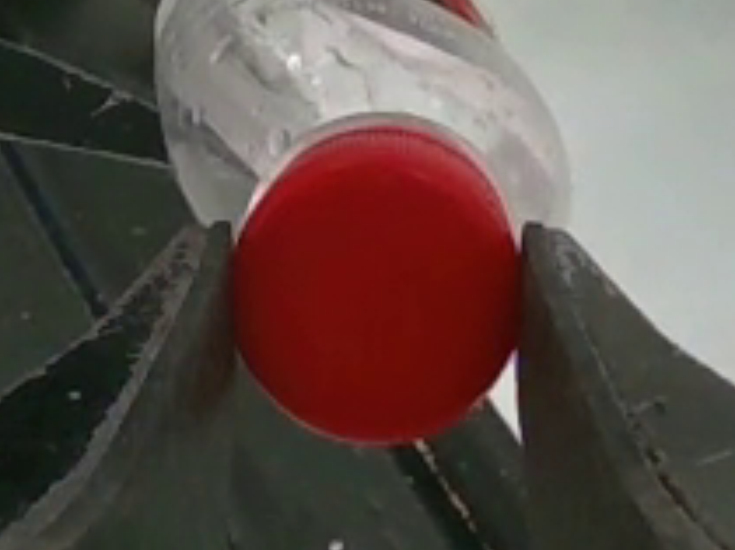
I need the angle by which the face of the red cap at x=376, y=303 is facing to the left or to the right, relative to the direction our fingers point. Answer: right by 3°
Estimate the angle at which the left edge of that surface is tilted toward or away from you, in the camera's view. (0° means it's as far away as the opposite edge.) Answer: toward by 2°
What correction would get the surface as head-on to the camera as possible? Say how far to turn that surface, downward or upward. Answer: turn it up by 17°
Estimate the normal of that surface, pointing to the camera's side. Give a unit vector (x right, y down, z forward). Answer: (0.02, 0.28, -0.96)
